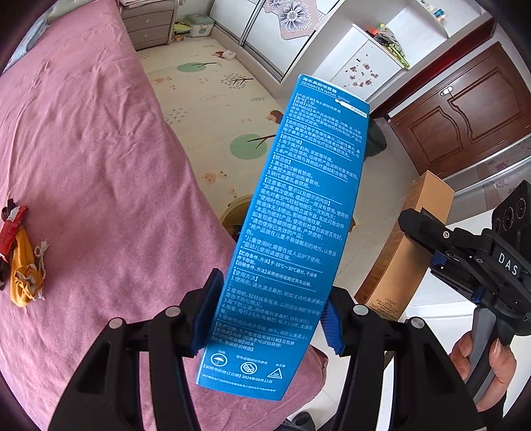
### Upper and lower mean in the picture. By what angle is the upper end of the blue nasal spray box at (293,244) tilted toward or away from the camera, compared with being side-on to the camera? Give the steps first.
Ends: upper (333,81); lower (237,401)
Axis, lower to upper (right, down, forward): (0.29, -0.95, 0.14)
Result: away by 5°

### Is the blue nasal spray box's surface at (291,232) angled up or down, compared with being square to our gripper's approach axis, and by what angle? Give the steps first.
Normal (right, down, forward): (0.10, -0.12, -0.99)
Fingers: (-0.01, -0.24, 0.97)
Result: up by 20°

